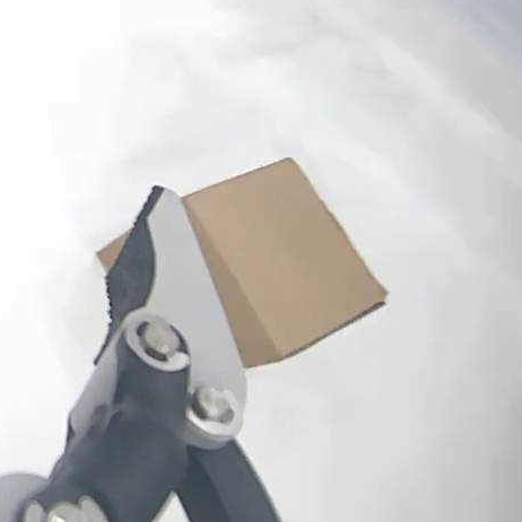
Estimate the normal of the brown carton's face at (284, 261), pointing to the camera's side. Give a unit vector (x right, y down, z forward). x=0.65, y=-0.35, z=-0.67
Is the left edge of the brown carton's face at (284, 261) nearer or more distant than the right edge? Nearer
